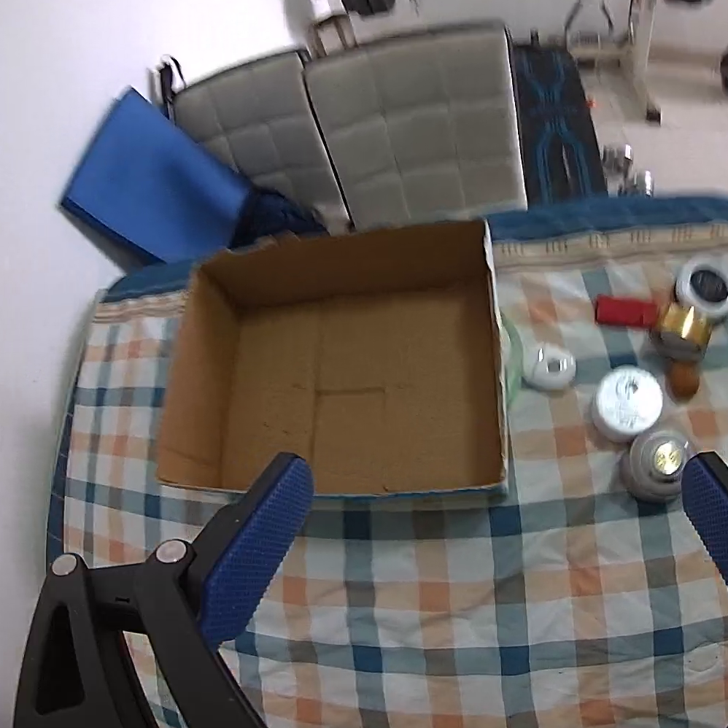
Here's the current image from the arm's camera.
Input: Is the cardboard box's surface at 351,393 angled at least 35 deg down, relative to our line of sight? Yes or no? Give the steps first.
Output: Normal (right, down, forward): [-0.33, -0.40, -0.86]
Result: no
